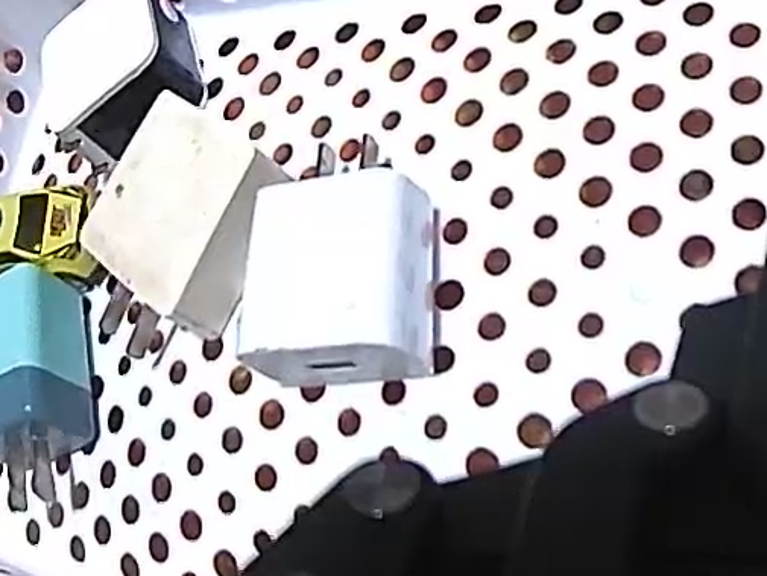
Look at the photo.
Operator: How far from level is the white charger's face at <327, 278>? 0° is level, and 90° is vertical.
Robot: 1°.
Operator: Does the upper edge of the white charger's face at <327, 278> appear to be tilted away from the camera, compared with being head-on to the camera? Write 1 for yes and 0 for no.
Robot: 1
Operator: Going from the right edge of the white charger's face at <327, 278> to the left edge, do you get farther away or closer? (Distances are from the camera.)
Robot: Farther away.
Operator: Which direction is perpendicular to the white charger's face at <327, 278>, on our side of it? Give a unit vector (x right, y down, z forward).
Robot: x=-0.51, y=-0.33, z=-0.80
